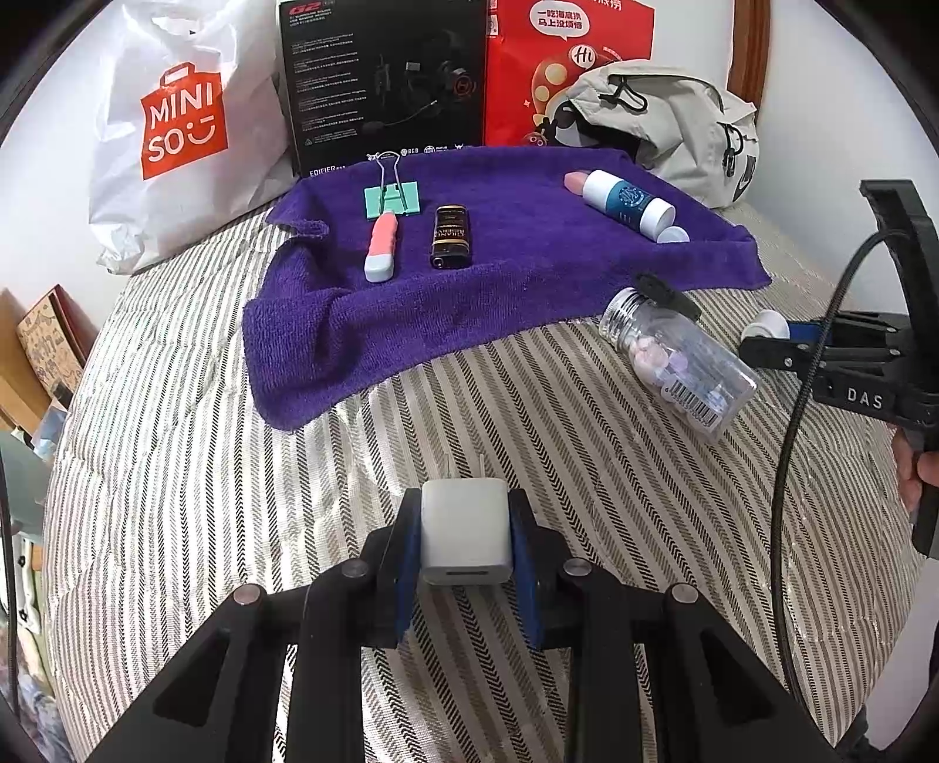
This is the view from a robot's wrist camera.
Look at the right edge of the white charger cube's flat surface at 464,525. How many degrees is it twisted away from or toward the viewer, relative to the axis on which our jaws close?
Toward by 3 degrees

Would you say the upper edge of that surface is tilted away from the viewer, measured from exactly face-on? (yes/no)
Yes

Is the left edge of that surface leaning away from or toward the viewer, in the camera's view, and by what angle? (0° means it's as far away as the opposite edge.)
Away by 2 degrees

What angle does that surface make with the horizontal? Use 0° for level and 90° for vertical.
3 degrees

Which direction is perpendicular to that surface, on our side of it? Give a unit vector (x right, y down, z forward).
x=-0.02, y=-0.59, z=-0.80

